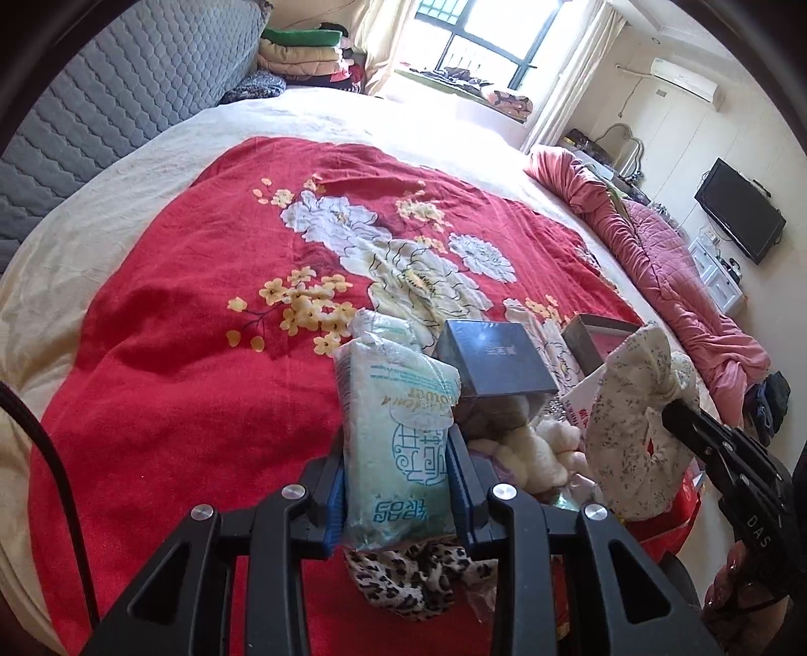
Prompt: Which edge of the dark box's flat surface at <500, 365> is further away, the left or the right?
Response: The right edge

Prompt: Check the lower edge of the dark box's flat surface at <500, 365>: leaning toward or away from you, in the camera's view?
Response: Toward me

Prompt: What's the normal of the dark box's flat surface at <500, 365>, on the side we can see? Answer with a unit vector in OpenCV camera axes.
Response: [0.21, -0.71, -0.67]

